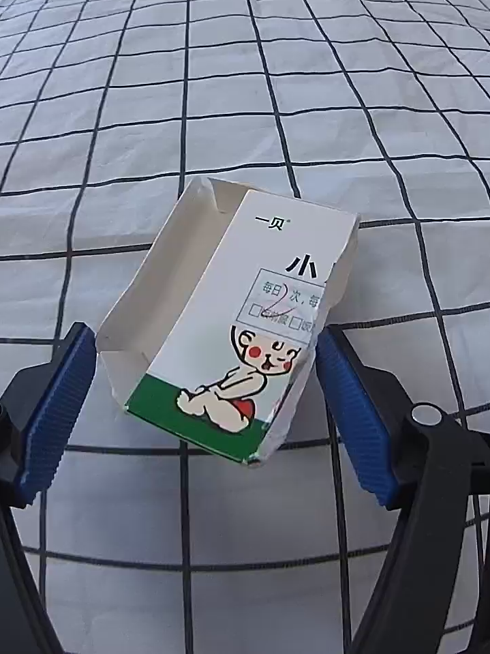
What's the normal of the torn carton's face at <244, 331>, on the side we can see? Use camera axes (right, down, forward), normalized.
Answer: (-0.03, -0.27, -0.96)
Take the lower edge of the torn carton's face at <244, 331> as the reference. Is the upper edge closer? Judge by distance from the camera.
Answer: no
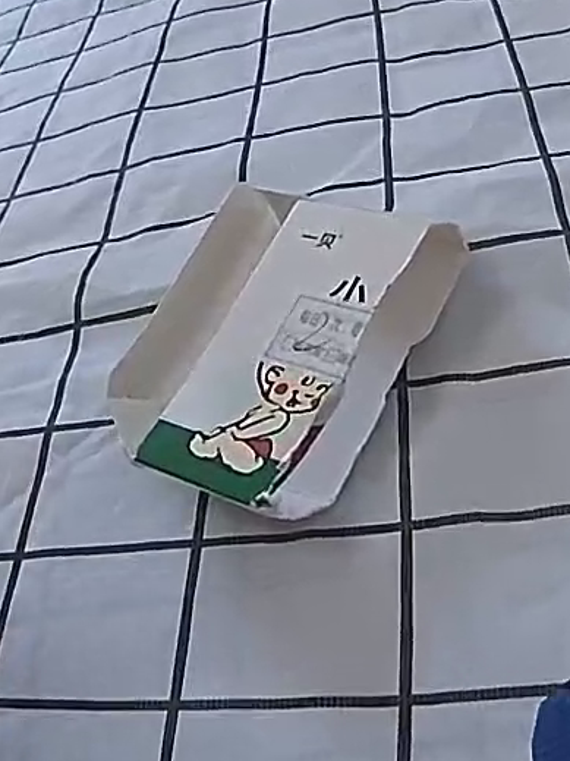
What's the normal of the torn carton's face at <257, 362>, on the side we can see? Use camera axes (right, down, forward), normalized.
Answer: (-0.33, -0.58, -0.74)
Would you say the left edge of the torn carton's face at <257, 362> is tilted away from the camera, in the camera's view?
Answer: yes
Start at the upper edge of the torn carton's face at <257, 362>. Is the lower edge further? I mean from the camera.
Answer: no
